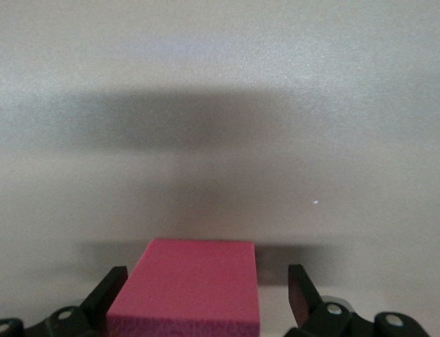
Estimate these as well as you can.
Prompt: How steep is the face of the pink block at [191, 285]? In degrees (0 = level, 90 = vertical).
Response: 88°

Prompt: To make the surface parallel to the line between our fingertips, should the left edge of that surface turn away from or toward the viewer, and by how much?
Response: turn it away from the viewer by 2°

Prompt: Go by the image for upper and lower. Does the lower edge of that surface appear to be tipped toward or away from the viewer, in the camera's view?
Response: toward the viewer

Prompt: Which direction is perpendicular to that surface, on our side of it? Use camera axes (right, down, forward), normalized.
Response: (0.02, -0.96, -0.28)

